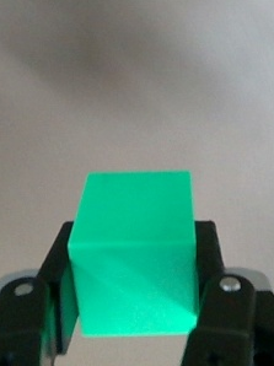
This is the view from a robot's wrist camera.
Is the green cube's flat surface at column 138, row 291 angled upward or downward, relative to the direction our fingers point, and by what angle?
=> 8° downward.
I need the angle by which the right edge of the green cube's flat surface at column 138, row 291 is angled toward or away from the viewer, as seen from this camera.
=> 5° toward the viewer.
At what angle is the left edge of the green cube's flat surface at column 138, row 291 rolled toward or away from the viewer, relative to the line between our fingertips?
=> 2° away from the viewer.
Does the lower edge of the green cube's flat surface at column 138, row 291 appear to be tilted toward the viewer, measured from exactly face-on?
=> No.
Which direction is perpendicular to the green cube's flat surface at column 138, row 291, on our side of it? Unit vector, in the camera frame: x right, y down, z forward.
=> (-0.08, 0.47, -0.88)
